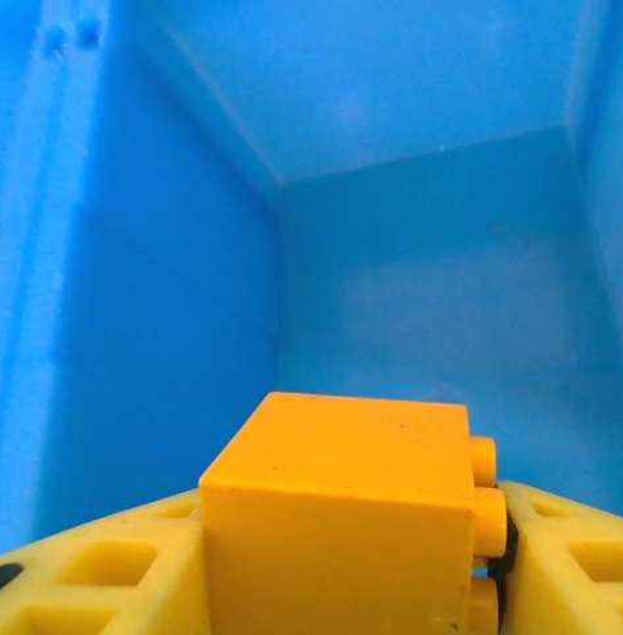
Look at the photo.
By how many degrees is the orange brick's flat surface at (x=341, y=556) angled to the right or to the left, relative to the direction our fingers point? To the left by 5 degrees.
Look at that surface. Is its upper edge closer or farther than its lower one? Closer.
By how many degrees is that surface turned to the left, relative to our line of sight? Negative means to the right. 9
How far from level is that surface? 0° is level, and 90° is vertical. 32 degrees.
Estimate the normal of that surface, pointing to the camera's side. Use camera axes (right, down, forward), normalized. x=-0.19, y=0.22, z=-0.96
